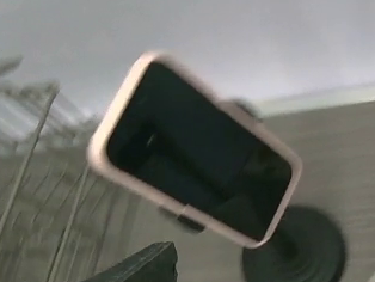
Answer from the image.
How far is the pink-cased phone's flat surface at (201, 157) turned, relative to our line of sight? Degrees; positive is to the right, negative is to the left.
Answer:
35
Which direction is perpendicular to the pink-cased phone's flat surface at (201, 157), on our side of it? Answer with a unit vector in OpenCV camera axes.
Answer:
(0.55, 0.13, -0.82)
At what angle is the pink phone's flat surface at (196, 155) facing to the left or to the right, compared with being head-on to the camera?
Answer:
35° to the right
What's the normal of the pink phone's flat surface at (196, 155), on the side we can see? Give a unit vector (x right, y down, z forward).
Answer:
(0.55, 0.13, -0.82)
